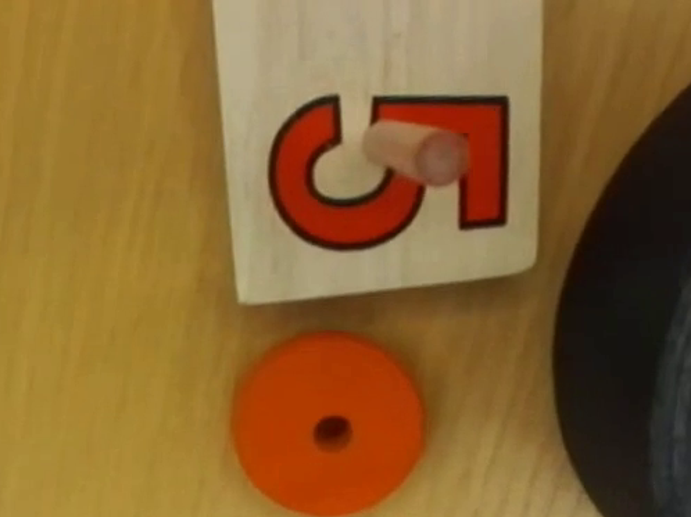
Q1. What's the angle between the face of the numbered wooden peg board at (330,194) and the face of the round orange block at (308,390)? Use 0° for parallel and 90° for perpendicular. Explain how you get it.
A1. Normal (right, down, forward): [0.12, 0.12, -0.99]
Other normal: [0.11, 0.13, -0.98]
Result: 1°

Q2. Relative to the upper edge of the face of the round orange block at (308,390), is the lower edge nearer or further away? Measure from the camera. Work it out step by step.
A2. Normal (right, down, forward): [0.11, 0.13, -0.98]
Result: further away

